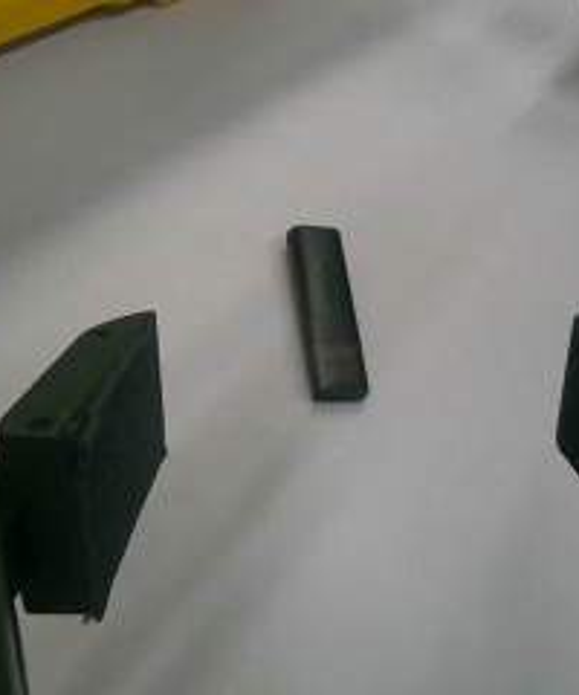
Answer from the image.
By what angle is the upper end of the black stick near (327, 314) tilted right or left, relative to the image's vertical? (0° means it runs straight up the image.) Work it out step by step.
Ends: upper (309, 224); lower (345, 403)
Result: 11° left
